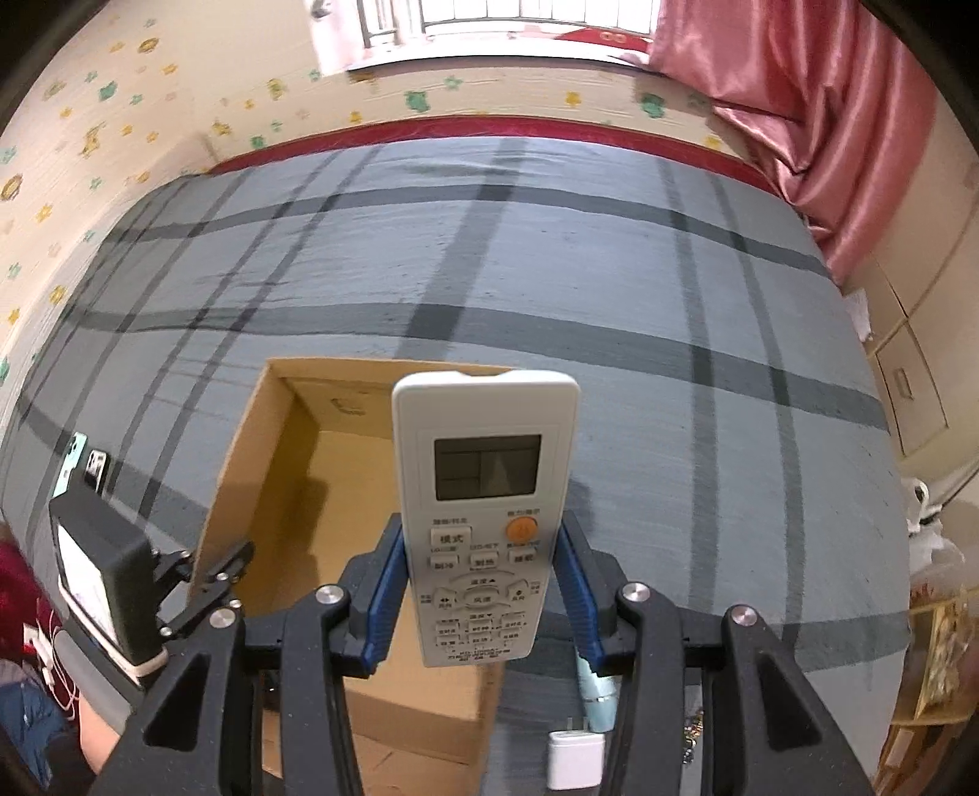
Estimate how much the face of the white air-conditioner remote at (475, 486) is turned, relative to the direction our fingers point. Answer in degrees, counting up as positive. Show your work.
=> Normal (right, down, forward): (0.13, 0.29, -0.95)
Fingers: (-0.02, -0.19, 0.98)
Result: -6
